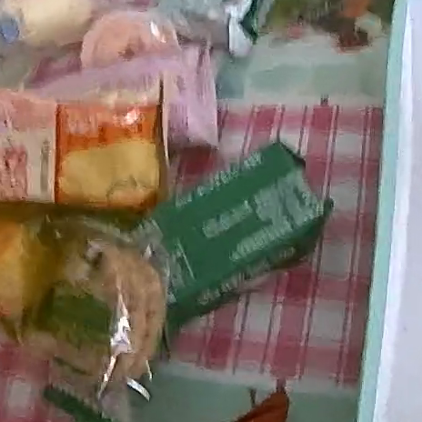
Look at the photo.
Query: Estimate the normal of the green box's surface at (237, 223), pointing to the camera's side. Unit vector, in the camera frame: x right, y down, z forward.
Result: [-0.35, -0.48, -0.80]
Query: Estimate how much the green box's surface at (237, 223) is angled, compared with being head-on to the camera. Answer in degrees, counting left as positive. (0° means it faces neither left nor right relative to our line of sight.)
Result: 21
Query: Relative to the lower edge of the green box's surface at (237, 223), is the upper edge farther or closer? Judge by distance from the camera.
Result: farther
